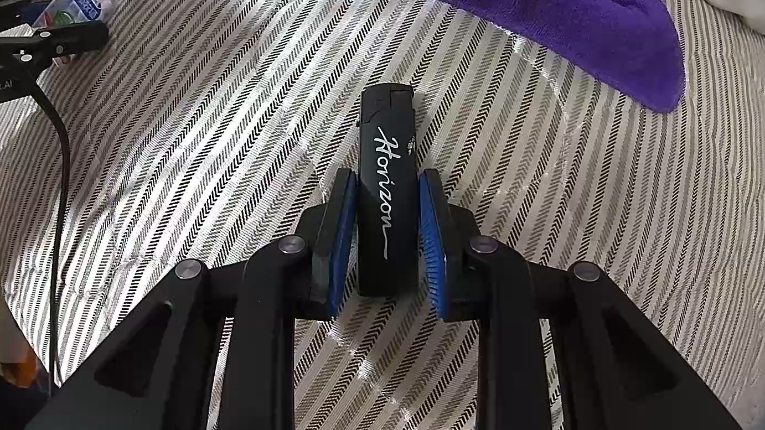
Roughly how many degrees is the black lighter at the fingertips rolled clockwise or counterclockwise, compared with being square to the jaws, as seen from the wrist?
1° CW.
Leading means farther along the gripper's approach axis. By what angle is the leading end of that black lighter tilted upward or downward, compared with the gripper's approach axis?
52° up.
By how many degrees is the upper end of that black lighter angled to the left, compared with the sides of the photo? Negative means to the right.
-1
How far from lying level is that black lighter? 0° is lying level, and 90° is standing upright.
3°.
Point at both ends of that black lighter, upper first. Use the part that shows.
(388, 83) and (386, 297)
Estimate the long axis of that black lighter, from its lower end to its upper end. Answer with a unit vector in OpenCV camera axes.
(0.01, -1.00, 0.04)
